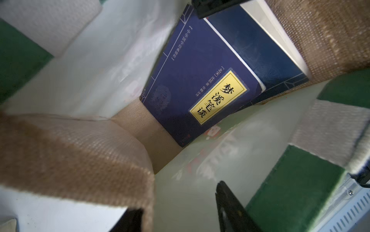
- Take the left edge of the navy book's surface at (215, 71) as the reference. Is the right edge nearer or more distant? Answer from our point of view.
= nearer
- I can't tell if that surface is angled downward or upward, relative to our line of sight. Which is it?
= downward
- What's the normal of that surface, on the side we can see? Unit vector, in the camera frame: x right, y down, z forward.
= [-0.43, 0.44, -0.78]
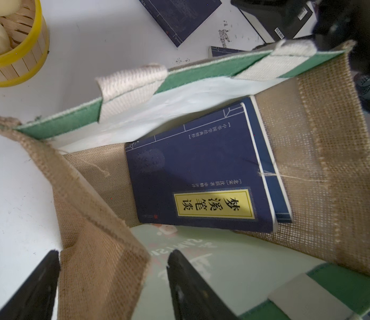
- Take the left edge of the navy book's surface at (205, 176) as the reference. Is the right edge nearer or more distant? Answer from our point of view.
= nearer
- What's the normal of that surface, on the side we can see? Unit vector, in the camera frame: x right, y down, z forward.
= [-0.45, 0.12, -0.89]
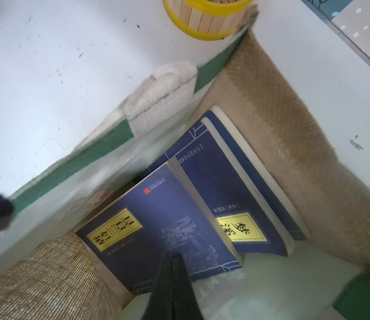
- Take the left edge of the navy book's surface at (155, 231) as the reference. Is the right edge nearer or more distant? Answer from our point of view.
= nearer
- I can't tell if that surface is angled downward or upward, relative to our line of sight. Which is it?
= downward
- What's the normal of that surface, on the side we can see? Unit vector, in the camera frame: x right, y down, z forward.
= [-0.24, 0.37, -0.90]
